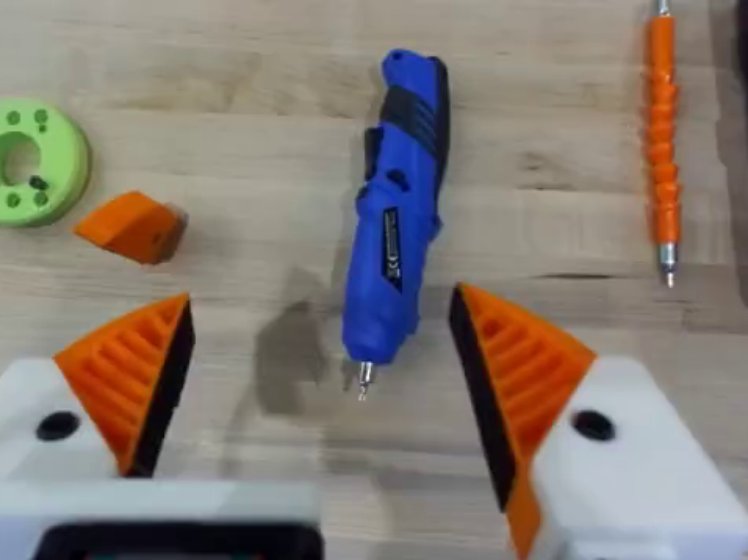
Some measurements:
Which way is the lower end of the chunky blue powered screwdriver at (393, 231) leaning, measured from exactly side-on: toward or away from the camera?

Toward.

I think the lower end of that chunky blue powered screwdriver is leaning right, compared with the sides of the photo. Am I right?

No.

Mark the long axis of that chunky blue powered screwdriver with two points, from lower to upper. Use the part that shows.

(363, 400) and (423, 52)

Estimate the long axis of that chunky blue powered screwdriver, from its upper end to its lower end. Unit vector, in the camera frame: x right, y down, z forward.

x=-0.17, y=0.97, z=-0.15

